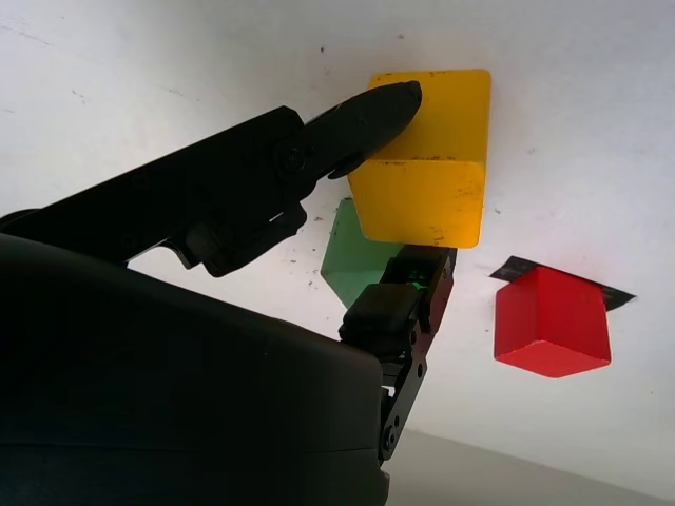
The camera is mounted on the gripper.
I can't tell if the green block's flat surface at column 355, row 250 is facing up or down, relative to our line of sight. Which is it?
up

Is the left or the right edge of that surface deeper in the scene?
the left edge

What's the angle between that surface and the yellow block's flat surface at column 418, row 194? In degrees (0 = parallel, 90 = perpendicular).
82°

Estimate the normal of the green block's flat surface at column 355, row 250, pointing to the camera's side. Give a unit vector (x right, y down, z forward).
x=-0.52, y=-0.50, z=-0.69

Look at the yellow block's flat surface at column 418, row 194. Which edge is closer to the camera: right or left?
the right edge

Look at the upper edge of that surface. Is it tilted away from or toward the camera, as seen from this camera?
toward the camera

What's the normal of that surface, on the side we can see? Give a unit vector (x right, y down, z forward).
x=-0.27, y=0.78, z=-0.57

